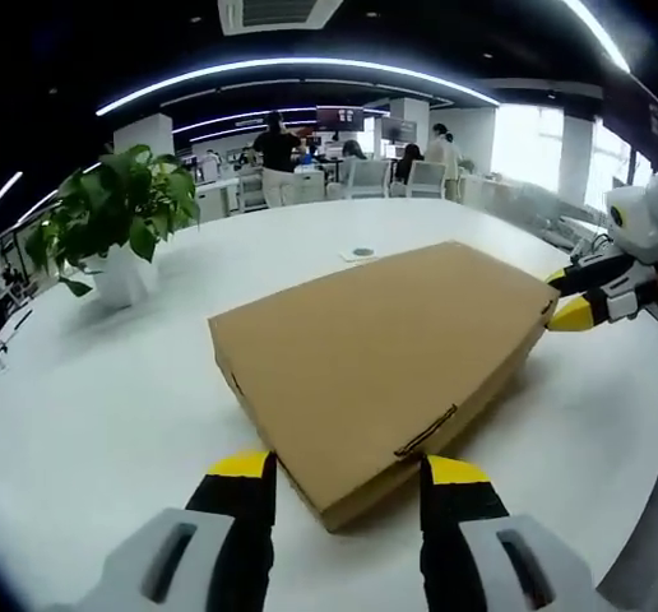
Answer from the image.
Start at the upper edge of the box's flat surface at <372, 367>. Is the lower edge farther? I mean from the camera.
no
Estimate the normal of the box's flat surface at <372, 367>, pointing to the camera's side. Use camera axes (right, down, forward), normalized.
x=-0.05, y=-0.82, z=-0.57
